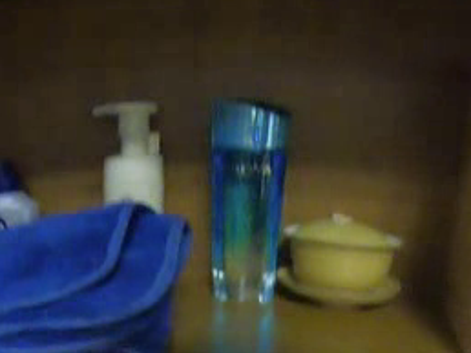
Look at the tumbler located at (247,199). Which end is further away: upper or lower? lower
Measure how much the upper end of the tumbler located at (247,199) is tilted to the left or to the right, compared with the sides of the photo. 2° right
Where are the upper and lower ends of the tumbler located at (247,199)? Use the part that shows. (250,100) and (244,302)
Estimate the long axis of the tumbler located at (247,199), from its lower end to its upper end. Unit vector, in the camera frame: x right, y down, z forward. x=0.02, y=-0.99, z=-0.11
